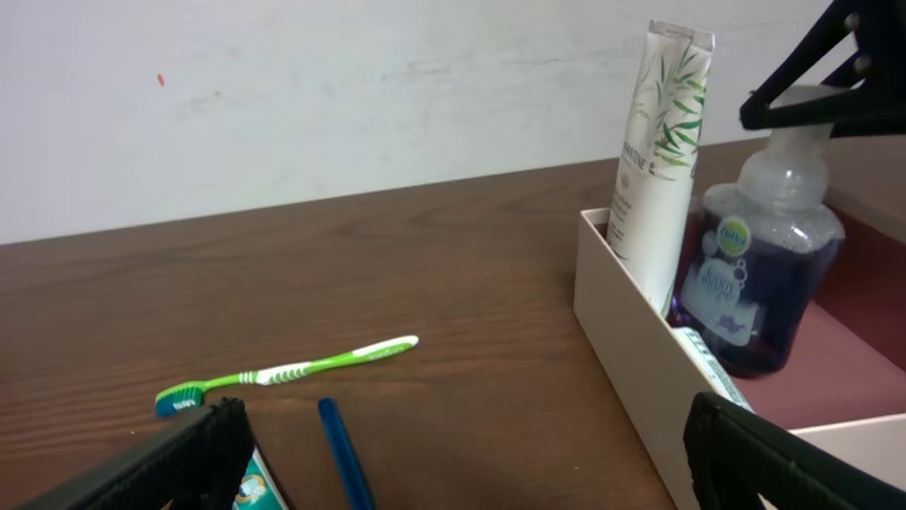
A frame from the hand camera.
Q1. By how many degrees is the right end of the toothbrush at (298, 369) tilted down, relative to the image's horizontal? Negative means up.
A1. -12

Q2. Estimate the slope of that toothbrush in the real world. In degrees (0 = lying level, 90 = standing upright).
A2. 1°.

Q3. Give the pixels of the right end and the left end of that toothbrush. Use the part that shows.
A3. (419, 343) and (153, 399)

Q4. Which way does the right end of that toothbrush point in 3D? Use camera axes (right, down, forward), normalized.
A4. [0.97, -0.18, 0.17]

